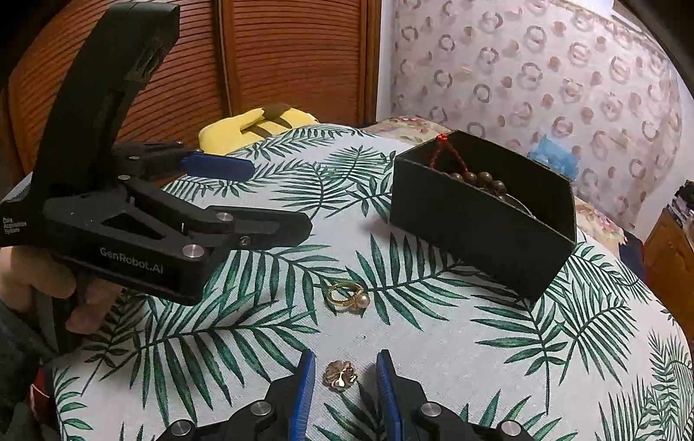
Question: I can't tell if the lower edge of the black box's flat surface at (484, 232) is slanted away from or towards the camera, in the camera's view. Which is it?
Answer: away

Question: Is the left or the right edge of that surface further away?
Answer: left

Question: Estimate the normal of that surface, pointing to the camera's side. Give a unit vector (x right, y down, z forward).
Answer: (-0.63, 0.48, -0.61)

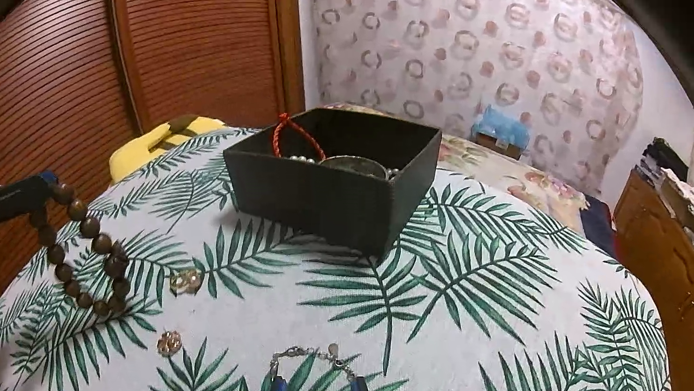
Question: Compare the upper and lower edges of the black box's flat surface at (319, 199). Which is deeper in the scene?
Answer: lower

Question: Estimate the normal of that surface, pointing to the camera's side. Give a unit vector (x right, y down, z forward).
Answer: (-0.47, 0.47, -0.75)

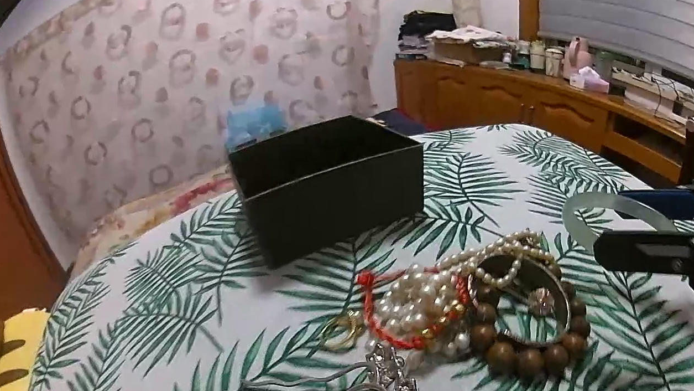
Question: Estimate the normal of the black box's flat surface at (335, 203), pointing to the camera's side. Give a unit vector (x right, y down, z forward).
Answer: (0.40, 0.38, -0.83)

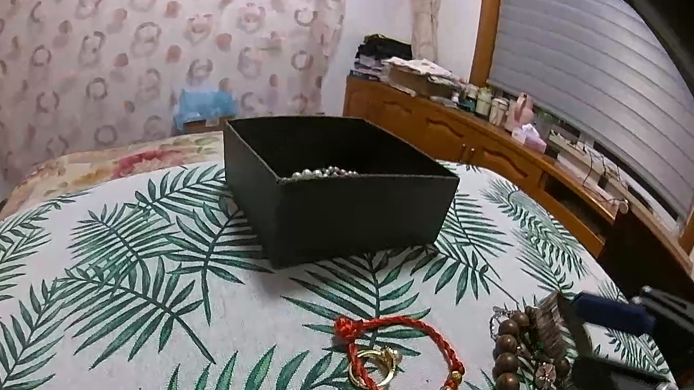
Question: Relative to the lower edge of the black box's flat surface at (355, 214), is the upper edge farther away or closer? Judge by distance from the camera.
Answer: closer

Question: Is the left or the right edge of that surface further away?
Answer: right

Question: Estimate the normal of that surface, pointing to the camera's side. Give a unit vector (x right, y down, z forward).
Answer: (0.48, 0.49, -0.73)

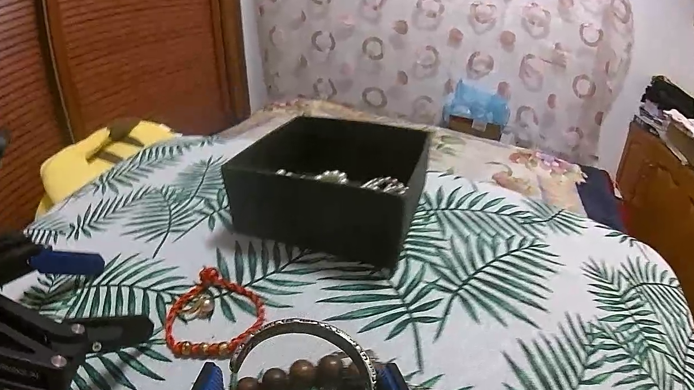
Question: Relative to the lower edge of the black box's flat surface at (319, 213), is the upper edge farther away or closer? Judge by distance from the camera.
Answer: closer

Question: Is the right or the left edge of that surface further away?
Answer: left

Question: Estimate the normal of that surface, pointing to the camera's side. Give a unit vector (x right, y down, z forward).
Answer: (-0.33, 0.47, -0.82)

